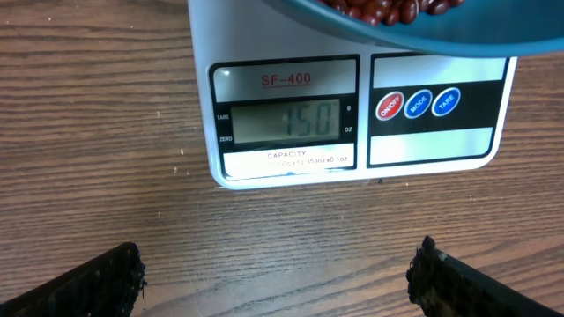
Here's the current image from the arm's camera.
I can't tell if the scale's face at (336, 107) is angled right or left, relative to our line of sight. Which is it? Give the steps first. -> Normal (right, down, forward): [0.08, 0.32, -0.95]
Result: right
